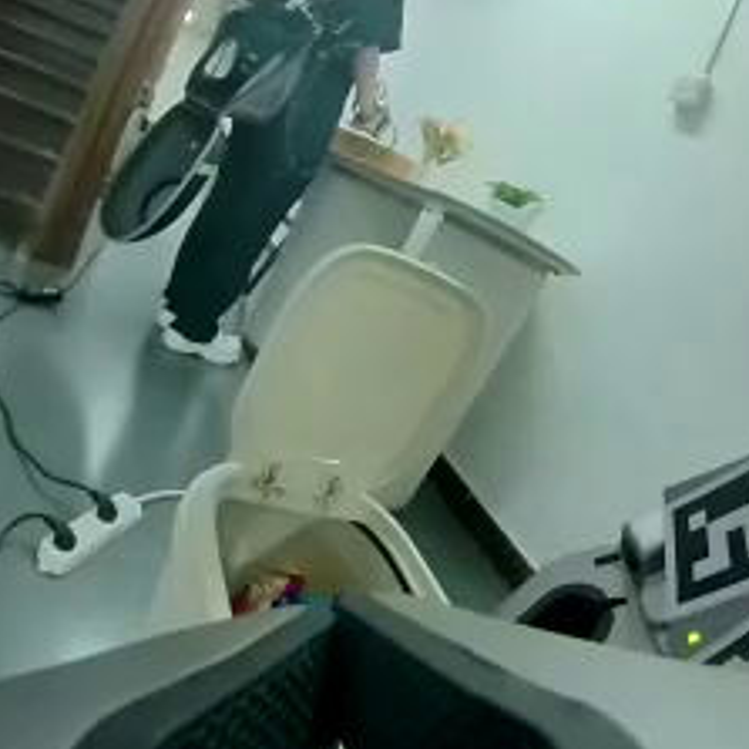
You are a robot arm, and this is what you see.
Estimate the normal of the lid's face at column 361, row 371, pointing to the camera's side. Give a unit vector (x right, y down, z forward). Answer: x=0.35, y=0.56, z=-0.76
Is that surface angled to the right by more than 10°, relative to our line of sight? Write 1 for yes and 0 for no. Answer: 1
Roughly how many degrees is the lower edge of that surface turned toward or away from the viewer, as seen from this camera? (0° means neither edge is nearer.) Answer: 36° away
